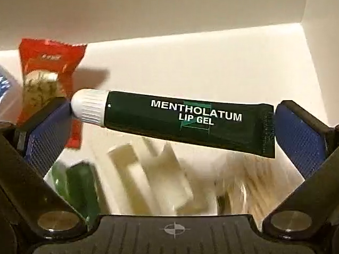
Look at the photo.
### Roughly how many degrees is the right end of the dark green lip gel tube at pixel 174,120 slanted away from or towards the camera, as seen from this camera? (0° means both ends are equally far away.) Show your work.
Ends: right 277,135; left 71,101
Axis, left to right (right, down, forward): x=0.99, y=0.16, z=-0.01
Result: 0 deg

